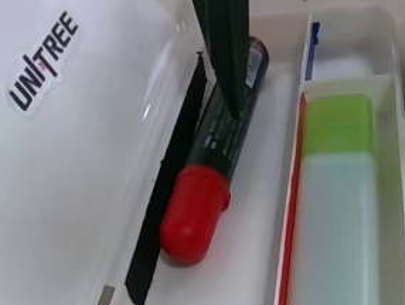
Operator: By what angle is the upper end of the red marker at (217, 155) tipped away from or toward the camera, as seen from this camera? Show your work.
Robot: Ends: upper (265, 43); lower (172, 260)
Axis, lower to upper (right, down, forward): (0.28, -0.58, 0.76)
Result: Away by 53°.
